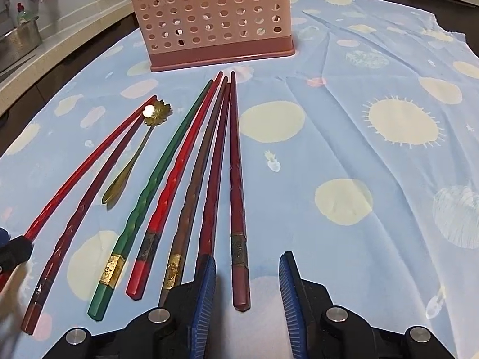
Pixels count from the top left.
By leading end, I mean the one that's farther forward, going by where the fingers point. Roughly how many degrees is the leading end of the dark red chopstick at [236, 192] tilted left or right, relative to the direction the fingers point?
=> 4° left.
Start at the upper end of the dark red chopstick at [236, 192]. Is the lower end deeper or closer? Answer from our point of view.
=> Closer.
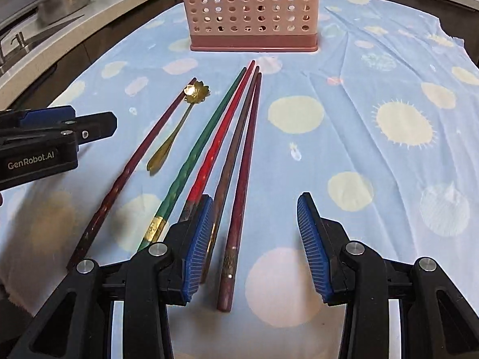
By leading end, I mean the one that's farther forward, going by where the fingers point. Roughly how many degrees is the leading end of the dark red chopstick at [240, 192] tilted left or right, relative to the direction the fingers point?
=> 6° right.
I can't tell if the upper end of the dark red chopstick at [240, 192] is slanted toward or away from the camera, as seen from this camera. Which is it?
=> Away.
